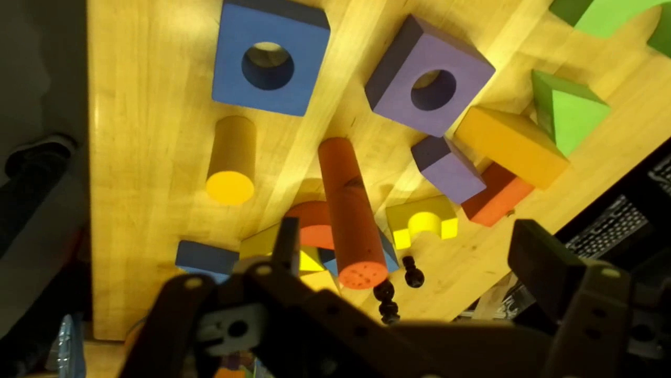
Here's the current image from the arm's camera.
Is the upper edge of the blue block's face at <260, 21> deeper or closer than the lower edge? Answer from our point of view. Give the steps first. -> Normal (right, down, forward): [0.13, 0.71, -0.69]
Result: Closer.
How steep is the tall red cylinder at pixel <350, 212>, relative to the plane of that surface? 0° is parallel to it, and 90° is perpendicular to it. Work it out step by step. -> Ends: lower <368, 288>; upper <332, 138>
Axis, upper to lower (right, down, forward): [0.15, 0.69, -0.71]
Other normal: [0.13, 0.71, -0.69]
Result: 88°.
